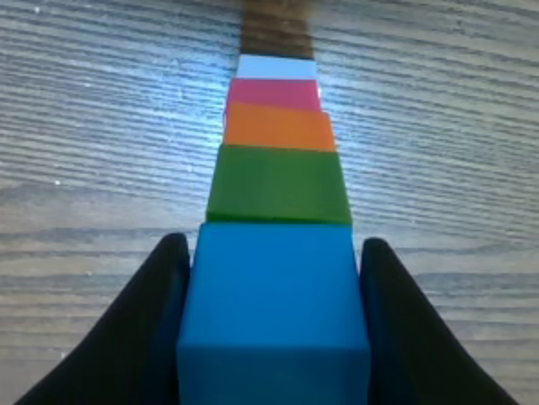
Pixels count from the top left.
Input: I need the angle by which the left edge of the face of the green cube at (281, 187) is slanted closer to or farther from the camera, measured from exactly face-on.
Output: 4° closer
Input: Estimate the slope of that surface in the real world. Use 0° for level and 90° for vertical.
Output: 88°
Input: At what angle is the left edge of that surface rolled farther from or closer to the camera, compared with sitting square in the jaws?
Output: 0°
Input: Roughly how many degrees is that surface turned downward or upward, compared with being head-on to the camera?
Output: 63° up
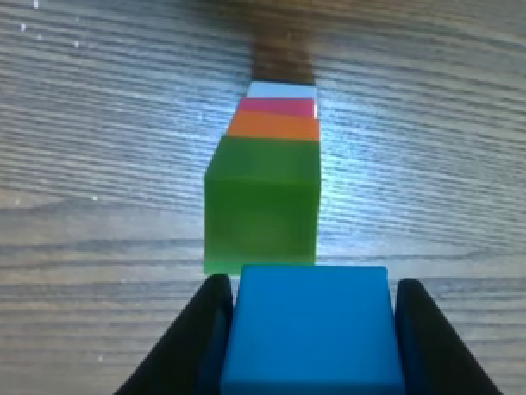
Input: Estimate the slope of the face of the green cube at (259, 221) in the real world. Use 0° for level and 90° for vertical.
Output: 4°
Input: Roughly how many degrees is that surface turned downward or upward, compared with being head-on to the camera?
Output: 24° down
